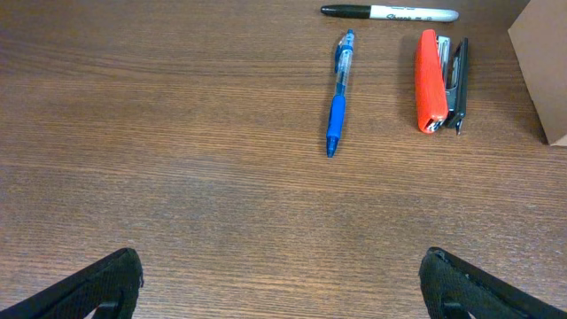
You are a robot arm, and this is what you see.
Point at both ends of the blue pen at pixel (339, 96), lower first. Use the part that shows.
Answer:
(331, 157) and (347, 29)
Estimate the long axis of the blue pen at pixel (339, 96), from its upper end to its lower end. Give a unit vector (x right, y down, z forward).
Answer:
x=-0.19, y=0.86, z=-0.48
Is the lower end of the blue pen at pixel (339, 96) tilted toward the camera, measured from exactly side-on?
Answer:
yes
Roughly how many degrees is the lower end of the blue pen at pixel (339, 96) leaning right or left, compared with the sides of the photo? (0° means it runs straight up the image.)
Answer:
left by 7°
